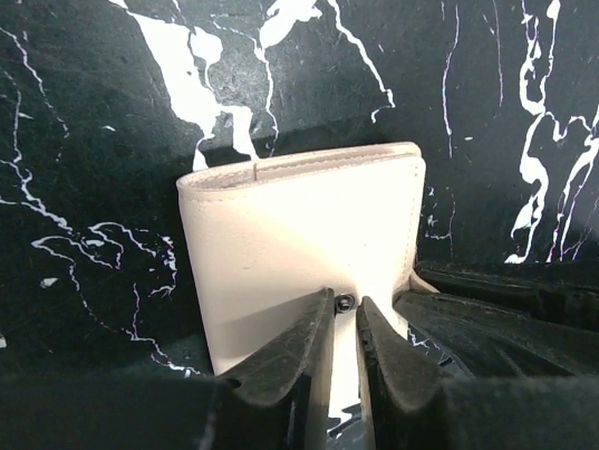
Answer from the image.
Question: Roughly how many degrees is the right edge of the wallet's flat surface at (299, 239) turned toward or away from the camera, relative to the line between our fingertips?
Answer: away by 25°

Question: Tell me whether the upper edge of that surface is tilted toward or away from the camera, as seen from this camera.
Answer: toward

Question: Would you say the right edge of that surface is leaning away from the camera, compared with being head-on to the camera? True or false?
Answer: true

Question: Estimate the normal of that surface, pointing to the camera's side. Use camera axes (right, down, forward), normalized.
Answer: [0.32, 0.45, -0.83]

